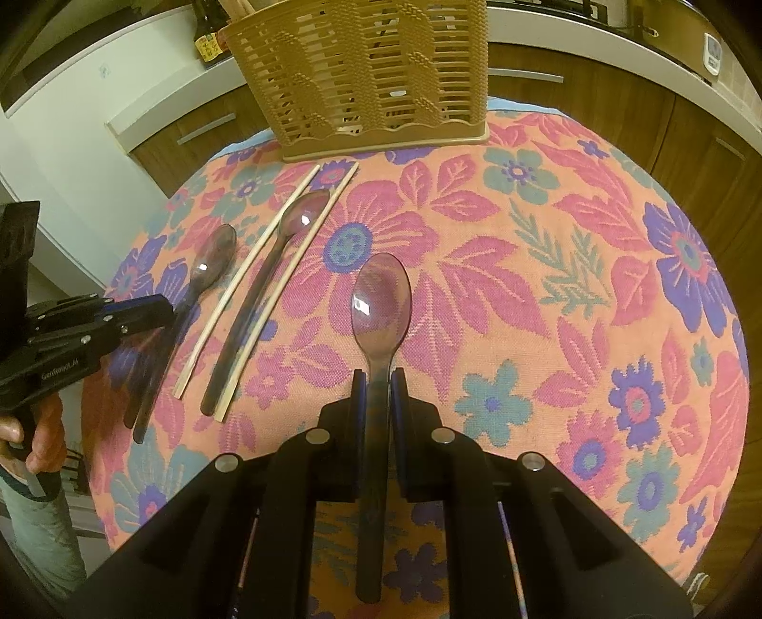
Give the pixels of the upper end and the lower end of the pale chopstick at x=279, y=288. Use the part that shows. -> x=358, y=163 and x=216, y=420
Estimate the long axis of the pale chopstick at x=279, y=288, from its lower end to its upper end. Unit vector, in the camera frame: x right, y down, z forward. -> (0.36, -0.86, 0.36)
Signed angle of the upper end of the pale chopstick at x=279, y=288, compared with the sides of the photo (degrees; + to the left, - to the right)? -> -29
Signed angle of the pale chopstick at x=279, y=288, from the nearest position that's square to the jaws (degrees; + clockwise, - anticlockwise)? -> 26
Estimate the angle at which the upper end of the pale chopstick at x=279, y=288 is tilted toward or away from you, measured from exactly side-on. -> 21 degrees away
